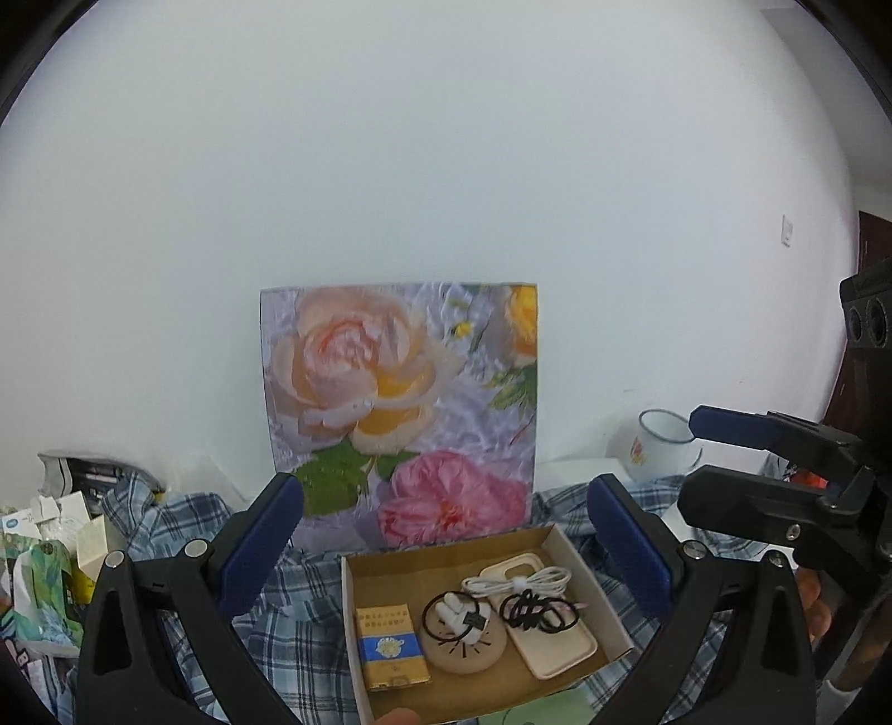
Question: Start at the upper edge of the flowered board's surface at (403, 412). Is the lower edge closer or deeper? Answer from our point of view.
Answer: Deeper.

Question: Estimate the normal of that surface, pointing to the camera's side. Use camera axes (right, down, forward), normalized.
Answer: x=0.20, y=0.07, z=-0.98

